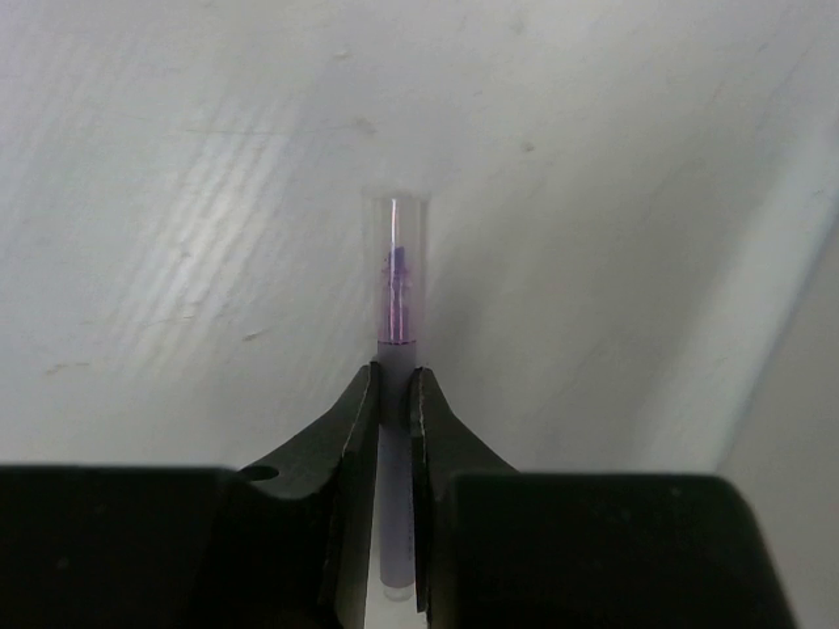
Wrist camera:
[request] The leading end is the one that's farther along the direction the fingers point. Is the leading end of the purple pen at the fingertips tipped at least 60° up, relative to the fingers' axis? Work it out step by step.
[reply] Ends: upper (401, 194); lower (392, 599)
Axis, lower to upper (right, down, forward): [0.03, -0.99, -0.15]
Fingers: [0.01, -0.77, 0.64]
Result: No.
